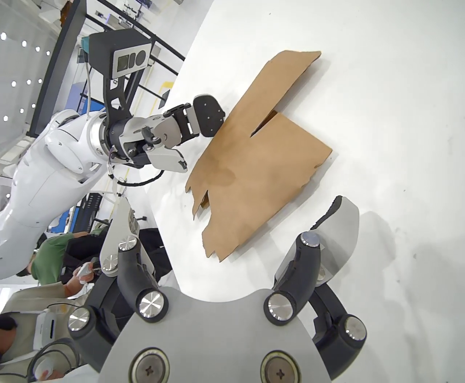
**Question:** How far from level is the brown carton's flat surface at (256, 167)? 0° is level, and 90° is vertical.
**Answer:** 2°.

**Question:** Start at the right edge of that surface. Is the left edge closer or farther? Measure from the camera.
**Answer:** Farther.

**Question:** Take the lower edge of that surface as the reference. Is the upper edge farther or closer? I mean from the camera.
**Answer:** Farther.

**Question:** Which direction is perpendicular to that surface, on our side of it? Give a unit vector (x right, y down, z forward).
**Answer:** x=-0.68, y=-0.22, z=-0.70

